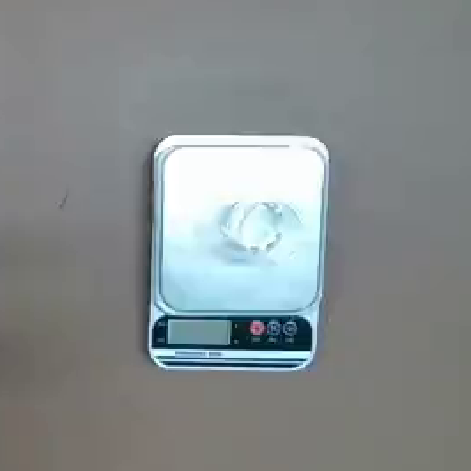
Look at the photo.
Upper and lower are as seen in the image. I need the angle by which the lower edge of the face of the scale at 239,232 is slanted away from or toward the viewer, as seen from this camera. 7 deg away from the viewer
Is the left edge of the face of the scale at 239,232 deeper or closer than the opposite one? Closer
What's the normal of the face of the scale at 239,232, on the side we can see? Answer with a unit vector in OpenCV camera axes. [0.22, 0.12, -0.97]
